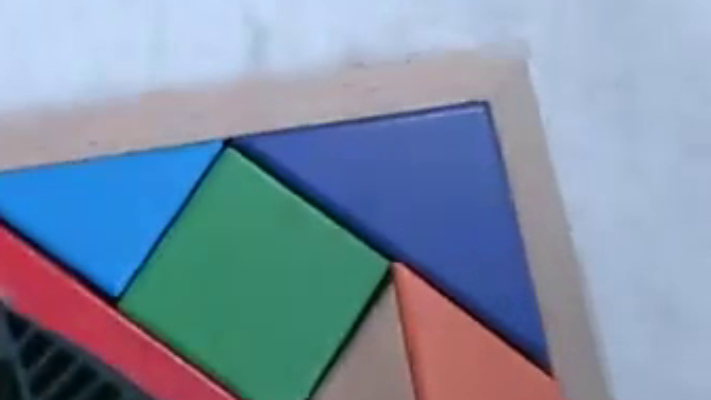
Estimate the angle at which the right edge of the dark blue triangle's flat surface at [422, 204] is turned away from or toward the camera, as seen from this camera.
Away by 26°
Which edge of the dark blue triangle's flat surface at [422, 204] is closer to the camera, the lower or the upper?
Lower
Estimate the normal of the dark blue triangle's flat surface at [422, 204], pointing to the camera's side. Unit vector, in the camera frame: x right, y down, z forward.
(0.38, -0.20, -0.90)
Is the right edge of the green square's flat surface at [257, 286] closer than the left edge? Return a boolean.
False
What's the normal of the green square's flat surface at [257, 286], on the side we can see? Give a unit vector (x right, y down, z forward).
(0.37, -0.16, -0.91)
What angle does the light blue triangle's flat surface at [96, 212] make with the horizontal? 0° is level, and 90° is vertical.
1°
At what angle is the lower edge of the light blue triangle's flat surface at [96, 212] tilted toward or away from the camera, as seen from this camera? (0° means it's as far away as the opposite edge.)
Toward by 10°
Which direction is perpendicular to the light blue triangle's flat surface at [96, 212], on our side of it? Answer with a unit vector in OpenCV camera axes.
(0.38, -0.19, -0.91)
